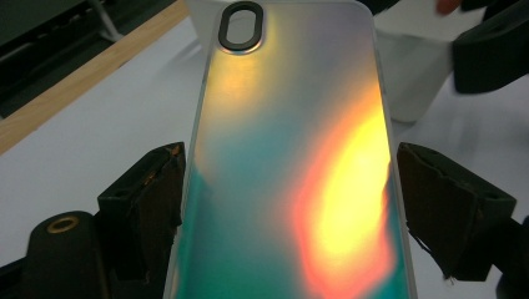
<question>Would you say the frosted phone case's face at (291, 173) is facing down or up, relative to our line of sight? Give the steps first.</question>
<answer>Normal (right, down, forward): (-0.04, -0.36, -0.93)
Result: up</answer>
